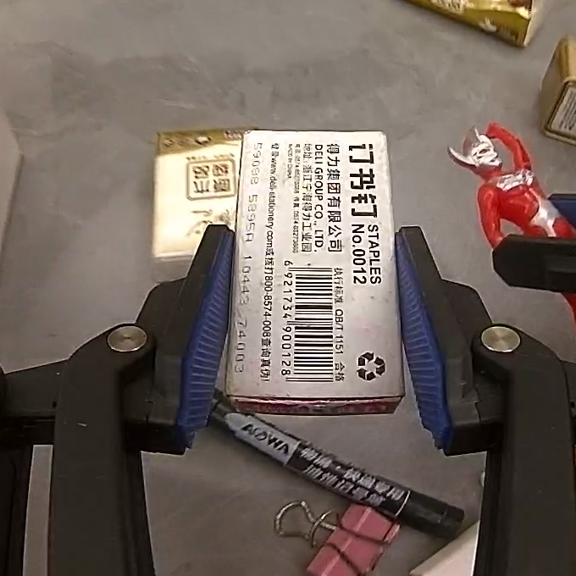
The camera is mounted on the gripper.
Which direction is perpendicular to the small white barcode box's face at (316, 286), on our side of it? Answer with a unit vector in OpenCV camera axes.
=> x=-0.01, y=-0.28, z=-0.96
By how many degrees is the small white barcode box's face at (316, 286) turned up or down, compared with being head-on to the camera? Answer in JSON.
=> {"direction": "up", "degrees": 16}
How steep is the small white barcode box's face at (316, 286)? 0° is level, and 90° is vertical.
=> 12°.
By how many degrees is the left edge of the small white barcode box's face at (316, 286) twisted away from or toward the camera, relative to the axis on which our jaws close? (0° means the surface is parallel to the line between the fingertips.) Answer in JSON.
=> {"direction": "toward", "degrees": 1}
